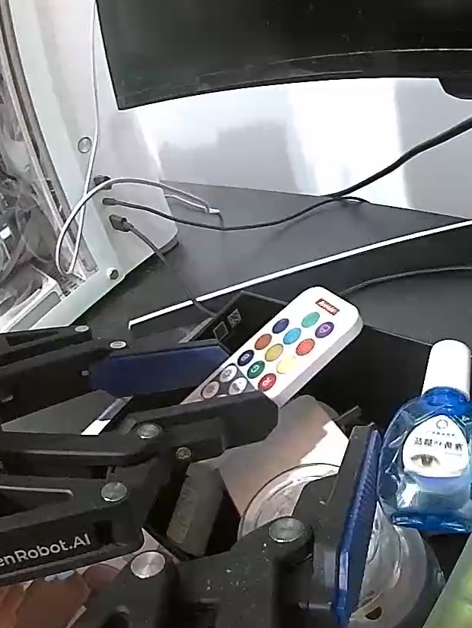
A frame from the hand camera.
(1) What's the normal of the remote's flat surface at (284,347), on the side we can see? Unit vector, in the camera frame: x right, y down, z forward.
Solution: x=-0.55, y=-0.65, z=-0.52
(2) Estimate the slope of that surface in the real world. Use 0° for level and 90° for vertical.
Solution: 14 degrees
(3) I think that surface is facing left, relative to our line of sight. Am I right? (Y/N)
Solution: Y
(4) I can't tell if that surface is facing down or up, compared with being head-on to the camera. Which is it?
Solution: up
